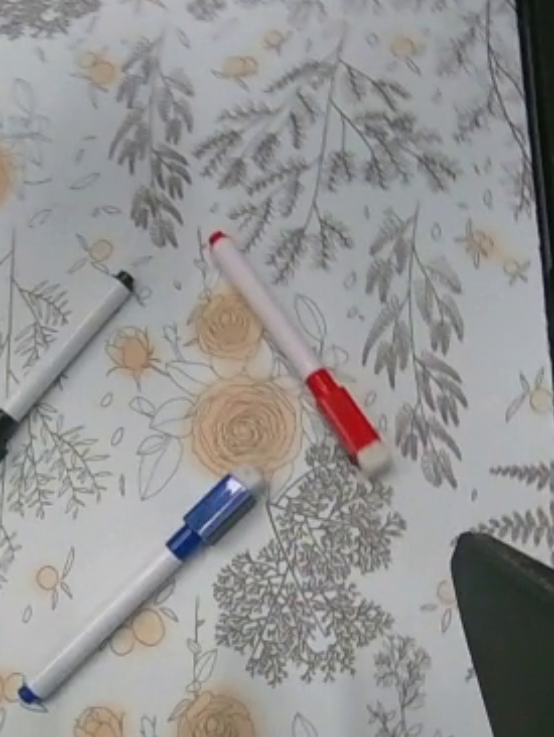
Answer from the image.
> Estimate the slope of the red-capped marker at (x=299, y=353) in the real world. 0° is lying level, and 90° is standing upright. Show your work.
Ends: lower (x=384, y=471); upper (x=212, y=234)
Axis, upper to lower (right, down, forward): [0.51, 0.72, -0.47]
Up: [-0.13, -0.38, -0.92]
Result: 5°
